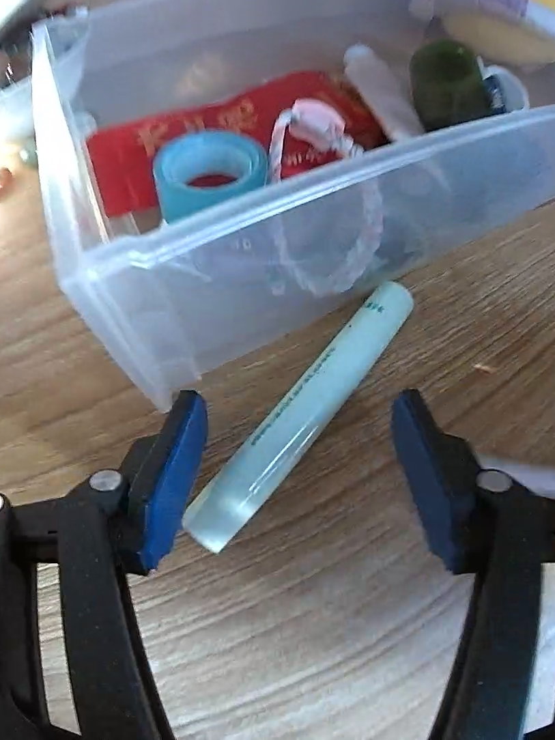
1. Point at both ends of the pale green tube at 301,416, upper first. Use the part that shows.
403,286 and 194,540
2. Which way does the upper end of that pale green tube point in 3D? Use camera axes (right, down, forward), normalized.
(0.63, -0.71, 0.32)
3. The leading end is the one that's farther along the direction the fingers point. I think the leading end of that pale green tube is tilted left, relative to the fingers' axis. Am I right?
No
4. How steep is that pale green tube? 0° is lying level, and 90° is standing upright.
1°
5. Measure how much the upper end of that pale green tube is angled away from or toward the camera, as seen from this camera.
Away from the camera by 19°
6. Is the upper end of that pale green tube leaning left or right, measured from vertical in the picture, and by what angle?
Right by 40°
